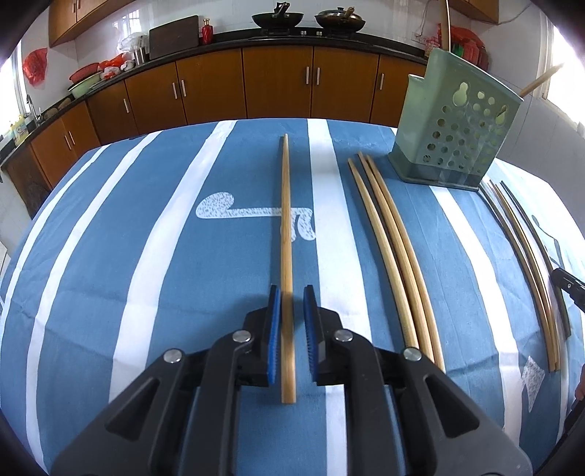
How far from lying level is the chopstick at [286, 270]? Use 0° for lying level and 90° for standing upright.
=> 0 degrees
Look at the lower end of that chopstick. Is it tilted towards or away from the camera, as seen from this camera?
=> towards
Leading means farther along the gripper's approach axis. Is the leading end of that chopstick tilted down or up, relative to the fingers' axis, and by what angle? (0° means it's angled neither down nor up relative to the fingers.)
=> 36 degrees up
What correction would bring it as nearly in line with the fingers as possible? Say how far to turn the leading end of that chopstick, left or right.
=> turn it 1 degree right
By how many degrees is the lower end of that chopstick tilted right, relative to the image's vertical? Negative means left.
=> 1
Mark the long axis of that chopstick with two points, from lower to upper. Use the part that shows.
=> [288, 404] and [285, 134]
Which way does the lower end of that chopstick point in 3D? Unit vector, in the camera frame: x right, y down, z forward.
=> [0.02, 0.78, -0.63]
